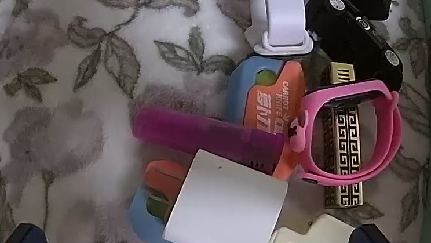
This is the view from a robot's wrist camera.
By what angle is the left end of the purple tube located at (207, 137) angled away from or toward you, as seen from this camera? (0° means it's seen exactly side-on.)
28 deg away.
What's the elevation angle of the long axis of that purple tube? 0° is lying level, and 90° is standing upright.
23 deg.
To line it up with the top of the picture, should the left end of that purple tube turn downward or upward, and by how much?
Turn it 13 deg down.
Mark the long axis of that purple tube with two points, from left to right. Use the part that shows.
(133, 119) and (282, 154)
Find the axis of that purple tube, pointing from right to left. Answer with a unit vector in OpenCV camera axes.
[-0.88, -0.18, 0.44]
